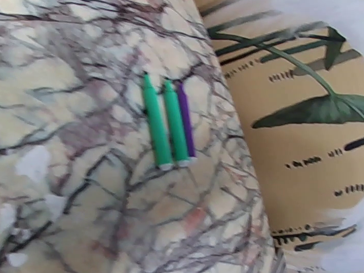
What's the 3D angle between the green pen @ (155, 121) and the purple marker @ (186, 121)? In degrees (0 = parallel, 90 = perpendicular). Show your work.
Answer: Ends: lower (166, 170); upper (144, 73)
Axis, upper to lower (right, down, forward): (0.21, 0.96, -0.19)
Other ends: upper (179, 83); lower (193, 159)
Other axis, lower to upper: (-0.15, -0.92, 0.36)
Result: 10 degrees
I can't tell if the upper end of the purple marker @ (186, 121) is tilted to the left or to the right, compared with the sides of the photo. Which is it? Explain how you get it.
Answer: Ends: upper (179, 83); lower (193, 159)
Result: to the left
